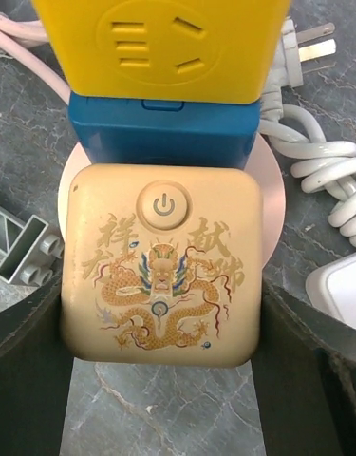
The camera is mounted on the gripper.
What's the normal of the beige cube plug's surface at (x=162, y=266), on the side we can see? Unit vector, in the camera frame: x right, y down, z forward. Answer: (0.02, -0.09, -1.00)
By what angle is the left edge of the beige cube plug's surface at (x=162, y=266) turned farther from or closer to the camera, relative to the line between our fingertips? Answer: 0°
